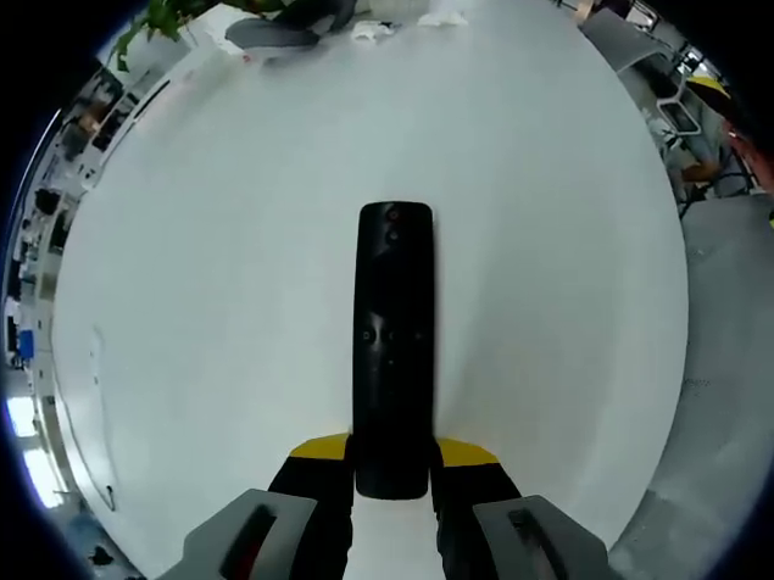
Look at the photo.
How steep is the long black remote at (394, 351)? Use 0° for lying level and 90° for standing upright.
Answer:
0 degrees
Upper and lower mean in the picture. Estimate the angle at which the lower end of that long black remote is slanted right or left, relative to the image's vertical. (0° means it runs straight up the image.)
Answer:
2 degrees left
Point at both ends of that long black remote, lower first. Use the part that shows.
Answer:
(390, 499) and (398, 202)
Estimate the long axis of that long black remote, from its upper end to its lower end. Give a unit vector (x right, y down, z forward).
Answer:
x=-0.03, y=0.98, z=-0.17
